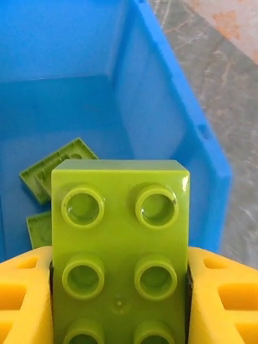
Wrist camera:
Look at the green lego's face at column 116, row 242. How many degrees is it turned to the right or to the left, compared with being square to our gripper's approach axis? to the right by 2°
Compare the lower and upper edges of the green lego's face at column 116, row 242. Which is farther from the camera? the lower edge
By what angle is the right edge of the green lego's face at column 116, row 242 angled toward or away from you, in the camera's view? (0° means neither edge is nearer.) 0°
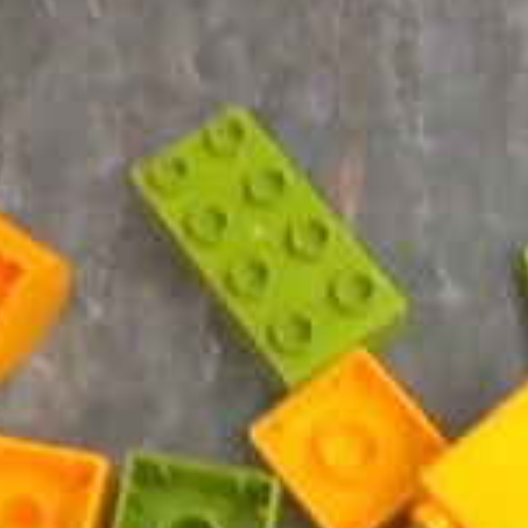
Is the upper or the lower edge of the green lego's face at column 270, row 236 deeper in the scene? the upper edge
